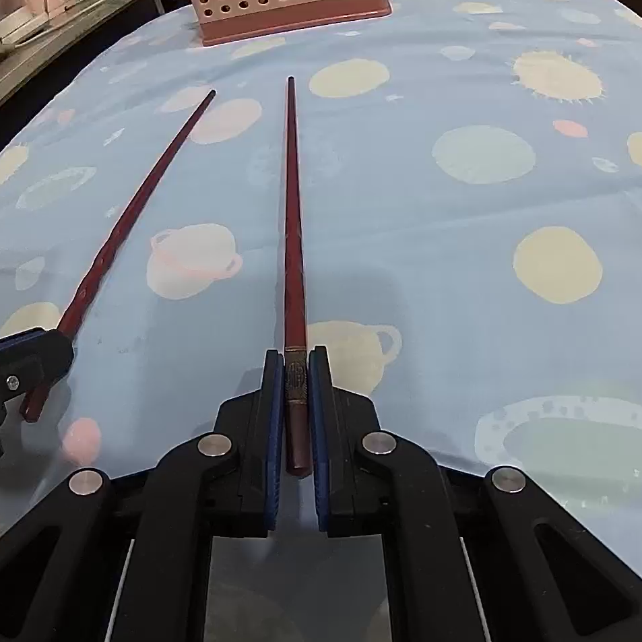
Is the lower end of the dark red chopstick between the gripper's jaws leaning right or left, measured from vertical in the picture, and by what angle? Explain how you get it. Ends: lower (299, 476); upper (290, 77)
Result: 1 deg right
